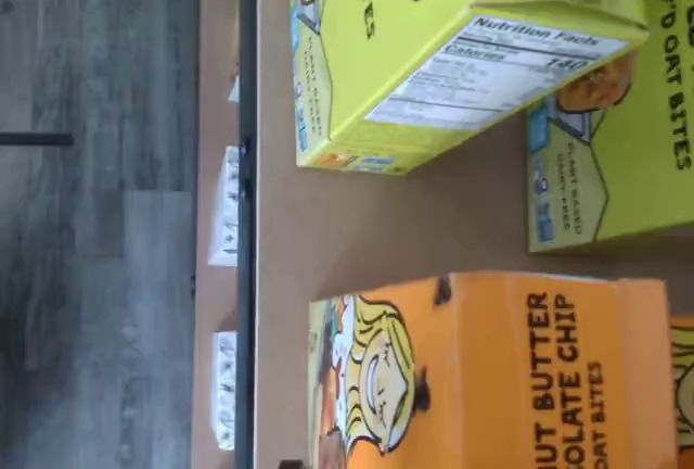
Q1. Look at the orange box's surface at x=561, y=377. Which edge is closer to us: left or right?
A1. left

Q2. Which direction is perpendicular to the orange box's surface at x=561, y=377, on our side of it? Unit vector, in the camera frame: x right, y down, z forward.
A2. (0.25, -0.15, -0.96)

